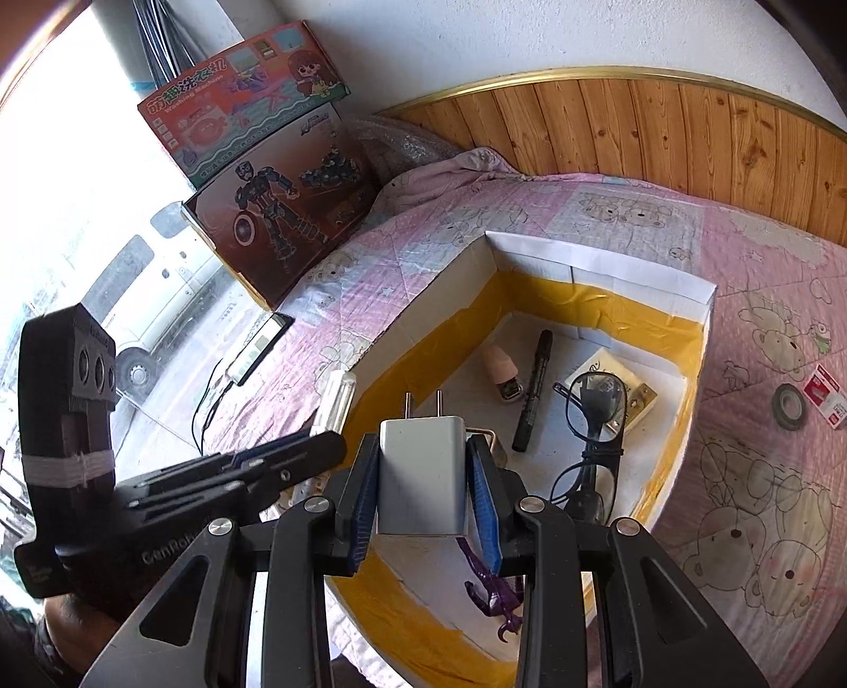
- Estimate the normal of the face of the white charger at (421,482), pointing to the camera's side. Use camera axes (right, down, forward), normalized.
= [-0.21, -0.46, -0.86]
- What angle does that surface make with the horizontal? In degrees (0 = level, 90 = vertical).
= 18°.
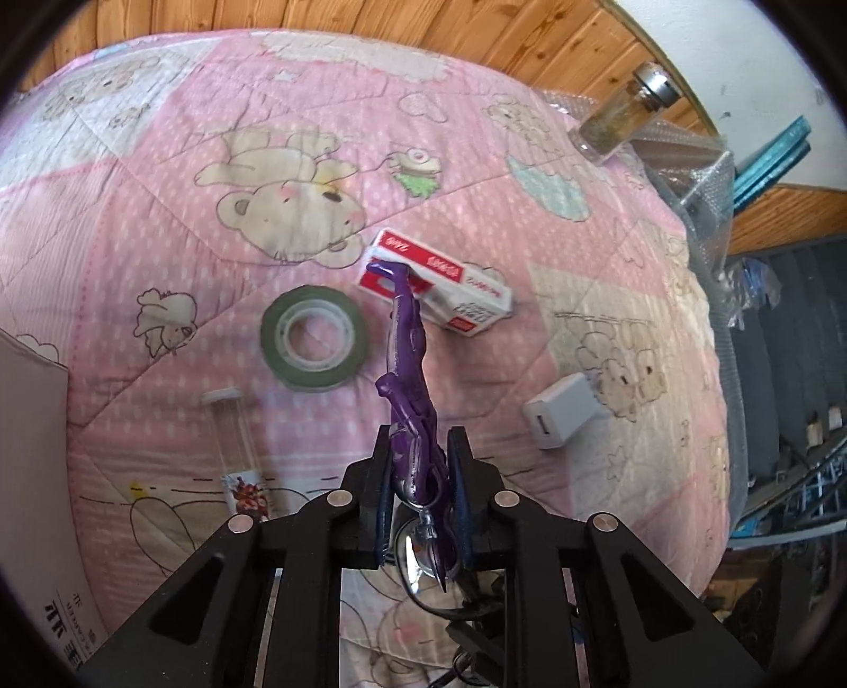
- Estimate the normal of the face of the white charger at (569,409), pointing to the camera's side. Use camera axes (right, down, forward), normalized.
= [0.38, -0.31, -0.87]
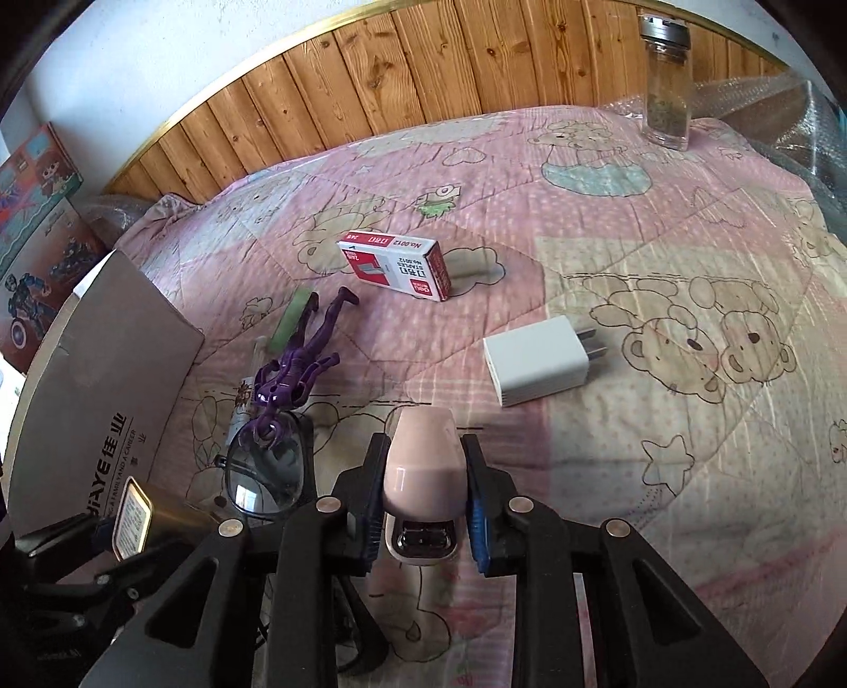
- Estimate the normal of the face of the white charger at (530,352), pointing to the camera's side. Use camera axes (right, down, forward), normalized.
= [-0.26, -0.56, -0.79]
